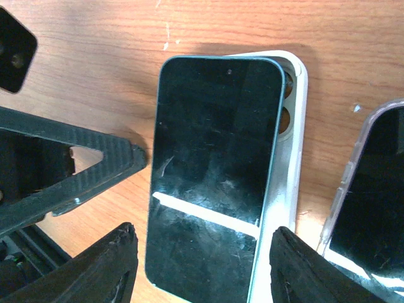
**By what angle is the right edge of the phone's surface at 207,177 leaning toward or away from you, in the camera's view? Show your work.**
Normal (right, down, forward): [-0.45, 0.08, -0.89]
Result: toward by 26 degrees

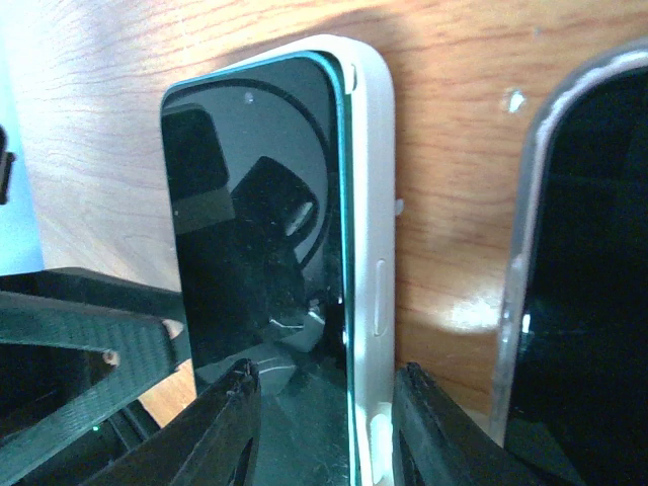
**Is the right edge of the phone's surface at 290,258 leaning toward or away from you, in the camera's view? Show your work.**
Normal (right, down, forward): [-0.61, 0.19, -0.77]
Result: toward

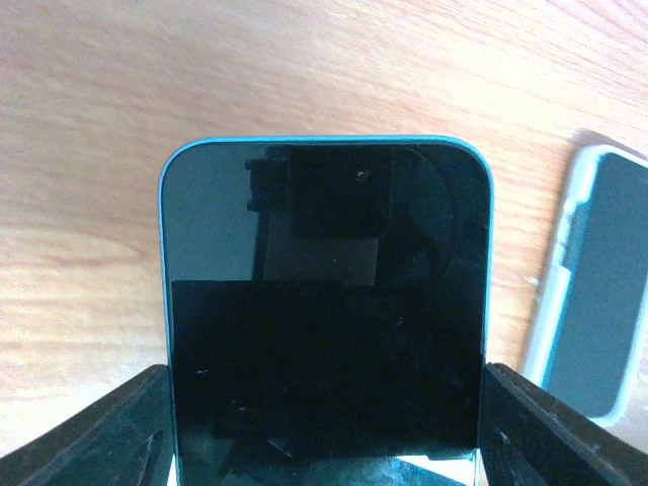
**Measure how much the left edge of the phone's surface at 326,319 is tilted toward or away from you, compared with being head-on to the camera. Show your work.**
Normal (right, down, forward): [0.03, 0.07, -1.00]
Result: toward by 2 degrees

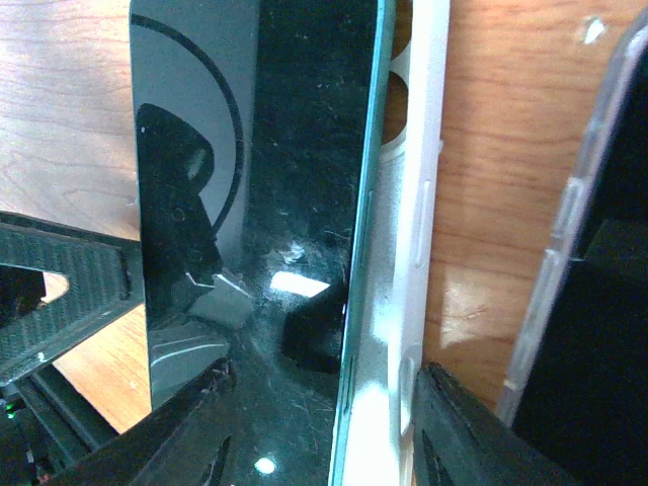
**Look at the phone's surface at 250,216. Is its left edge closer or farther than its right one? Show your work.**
Normal (right, down, forward): [-0.48, 0.18, -0.86]
Result: farther

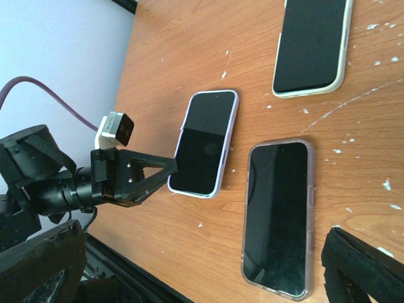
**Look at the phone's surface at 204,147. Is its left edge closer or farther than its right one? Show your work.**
Normal (right, down, forward): [-0.56, -0.33, -0.76]
Result: farther

